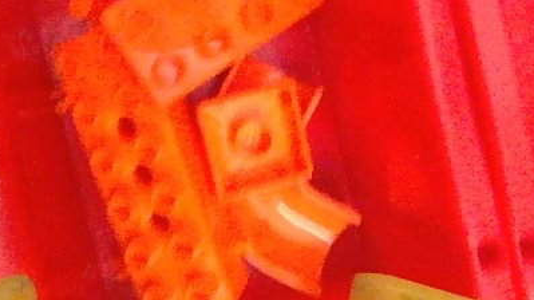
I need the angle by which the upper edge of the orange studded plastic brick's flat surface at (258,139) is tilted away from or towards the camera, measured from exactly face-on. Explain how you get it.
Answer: Normal (right, down, forward): [0.23, 0.19, -0.96]
Result: Towards the camera by 10°
